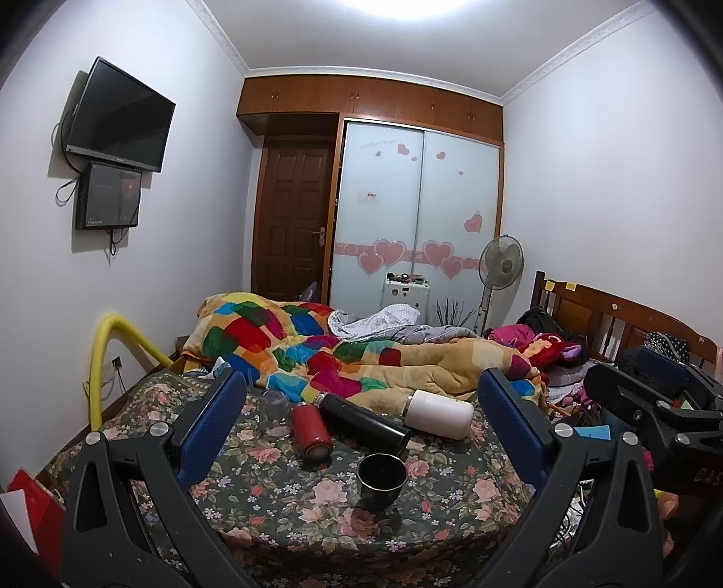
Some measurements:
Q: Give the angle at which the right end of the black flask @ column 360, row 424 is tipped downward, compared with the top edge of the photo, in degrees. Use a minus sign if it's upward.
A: 28
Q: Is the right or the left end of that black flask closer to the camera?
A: Right.
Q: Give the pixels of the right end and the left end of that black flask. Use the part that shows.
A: column 406, row 447 and column 316, row 400
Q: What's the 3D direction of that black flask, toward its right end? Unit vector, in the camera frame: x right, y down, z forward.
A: [0.81, 0.22, -0.54]
